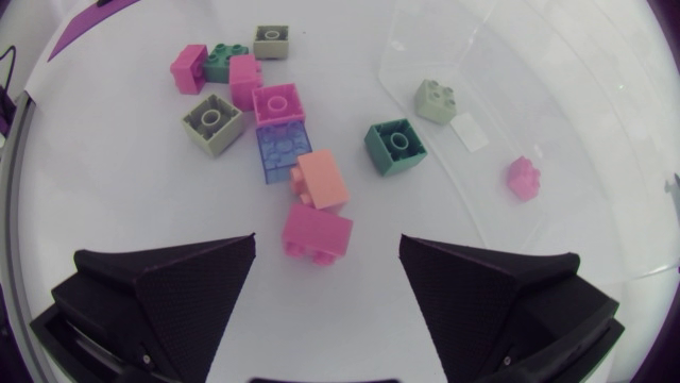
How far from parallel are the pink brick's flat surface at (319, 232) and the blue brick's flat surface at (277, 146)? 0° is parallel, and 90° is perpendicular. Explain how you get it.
Normal (right, down, forward): (0.19, -0.38, -0.91)
Other normal: (0.22, -0.35, -0.91)
Result: 2 degrees.

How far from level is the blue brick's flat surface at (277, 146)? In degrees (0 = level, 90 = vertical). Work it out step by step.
Normal (right, down, forward): (0.22, -0.35, -0.91)
Up: (0.21, -0.37, -0.91)
Result: 1 degree.

